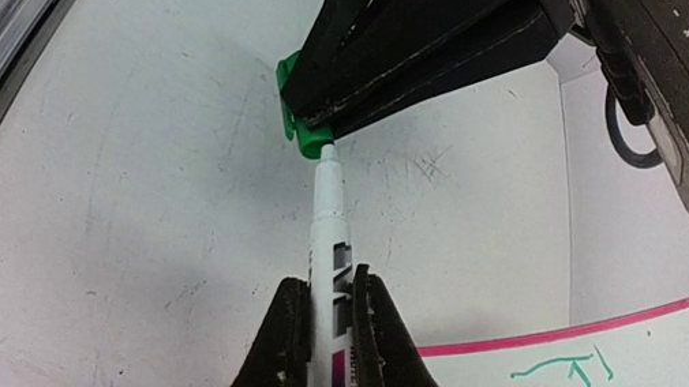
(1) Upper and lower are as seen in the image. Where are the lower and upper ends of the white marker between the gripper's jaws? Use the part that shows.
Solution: [332, 386] and [329, 145]
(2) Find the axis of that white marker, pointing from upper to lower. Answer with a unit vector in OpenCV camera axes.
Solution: x=0.03, y=0.71, z=-0.71
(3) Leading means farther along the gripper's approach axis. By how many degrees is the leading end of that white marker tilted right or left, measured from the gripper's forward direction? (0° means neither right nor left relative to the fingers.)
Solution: 0°
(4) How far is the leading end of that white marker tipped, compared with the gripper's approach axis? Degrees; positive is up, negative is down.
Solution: 2
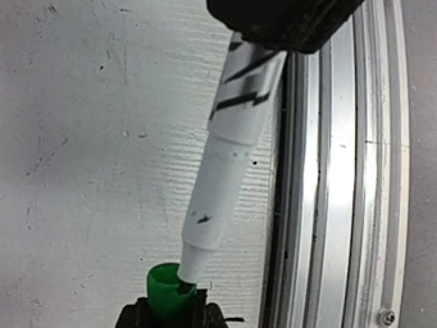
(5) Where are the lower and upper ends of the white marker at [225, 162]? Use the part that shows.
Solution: [186, 282] and [261, 41]
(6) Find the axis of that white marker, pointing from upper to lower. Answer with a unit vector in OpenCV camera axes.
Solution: x=-0.28, y=0.92, z=0.28
